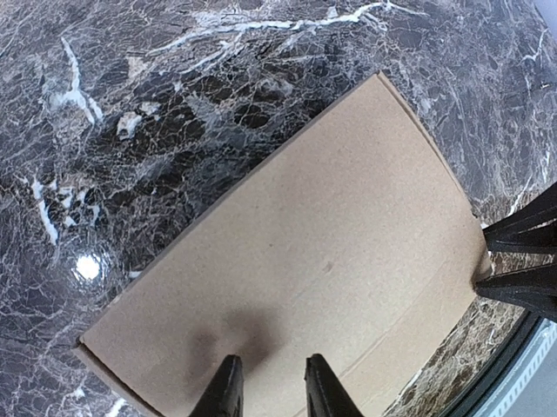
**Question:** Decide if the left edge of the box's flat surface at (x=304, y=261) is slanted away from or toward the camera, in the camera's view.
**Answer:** toward the camera

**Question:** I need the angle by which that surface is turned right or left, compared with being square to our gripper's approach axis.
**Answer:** 16 deg right

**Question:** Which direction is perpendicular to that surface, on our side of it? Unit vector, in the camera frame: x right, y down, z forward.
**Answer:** x=0.26, y=-0.02, z=-0.96

